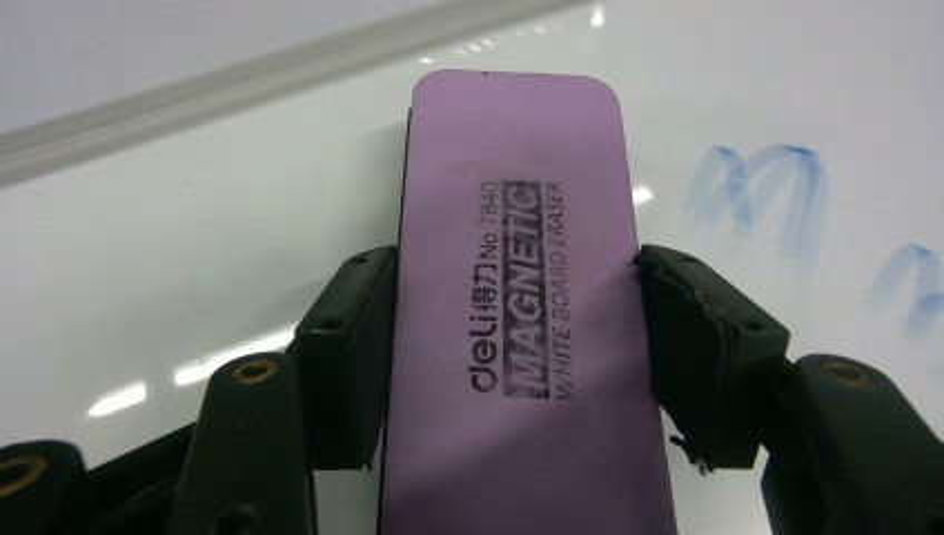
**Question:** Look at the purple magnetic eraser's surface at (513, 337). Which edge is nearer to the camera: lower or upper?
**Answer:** the lower edge

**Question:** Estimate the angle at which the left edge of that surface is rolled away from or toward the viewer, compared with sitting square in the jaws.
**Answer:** 3° toward the viewer

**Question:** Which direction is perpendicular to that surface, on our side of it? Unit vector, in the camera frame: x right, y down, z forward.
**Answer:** [0.05, -0.37, -0.93]

